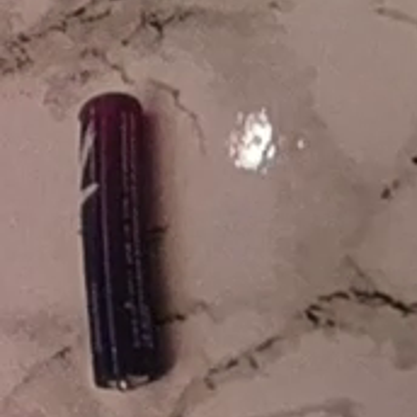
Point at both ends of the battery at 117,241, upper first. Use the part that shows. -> 112,93 and 132,388
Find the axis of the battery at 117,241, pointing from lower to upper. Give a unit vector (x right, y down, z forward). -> x=-0.10, y=-0.94, z=0.32
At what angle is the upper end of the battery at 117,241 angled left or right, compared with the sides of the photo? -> 4° left
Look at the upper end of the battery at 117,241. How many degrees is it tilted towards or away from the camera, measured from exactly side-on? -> 17° away from the camera
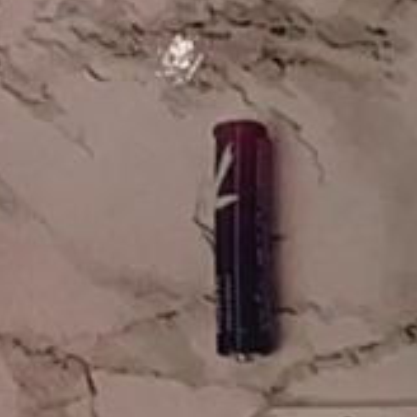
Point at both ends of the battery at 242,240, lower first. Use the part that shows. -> 246,359 and 244,120
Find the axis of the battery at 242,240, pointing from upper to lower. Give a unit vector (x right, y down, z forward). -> x=-0.01, y=0.98, z=-0.22
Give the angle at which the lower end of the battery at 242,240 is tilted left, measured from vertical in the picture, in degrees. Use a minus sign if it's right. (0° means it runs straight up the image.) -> -1
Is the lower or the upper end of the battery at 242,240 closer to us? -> The lower end
